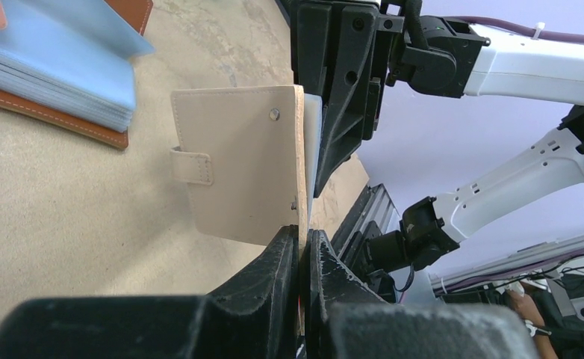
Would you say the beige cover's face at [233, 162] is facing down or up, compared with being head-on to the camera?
Down.

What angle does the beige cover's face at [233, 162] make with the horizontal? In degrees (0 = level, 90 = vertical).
87 degrees.

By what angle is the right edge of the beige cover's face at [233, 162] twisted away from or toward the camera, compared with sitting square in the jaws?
20 degrees toward.

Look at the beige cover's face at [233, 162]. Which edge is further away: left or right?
Left.

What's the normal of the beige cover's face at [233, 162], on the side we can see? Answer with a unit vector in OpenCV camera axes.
[-0.41, 0.35, -0.84]

